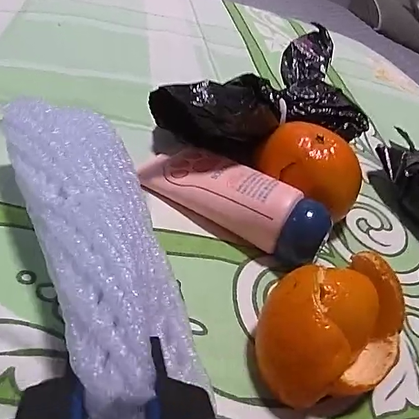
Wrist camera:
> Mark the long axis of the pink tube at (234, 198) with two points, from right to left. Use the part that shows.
(323, 244) and (143, 156)
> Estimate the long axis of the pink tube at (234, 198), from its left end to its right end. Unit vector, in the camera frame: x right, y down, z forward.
[0.83, 0.42, -0.35]
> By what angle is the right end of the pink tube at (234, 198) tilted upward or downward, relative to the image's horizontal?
down by 26 deg
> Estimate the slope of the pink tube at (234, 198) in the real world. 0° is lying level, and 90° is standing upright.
10 deg
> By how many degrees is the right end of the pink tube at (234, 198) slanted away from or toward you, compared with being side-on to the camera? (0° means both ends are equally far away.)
toward by 19 deg
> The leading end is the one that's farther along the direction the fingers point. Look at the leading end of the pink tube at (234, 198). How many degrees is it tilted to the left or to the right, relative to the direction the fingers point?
left by 51 deg
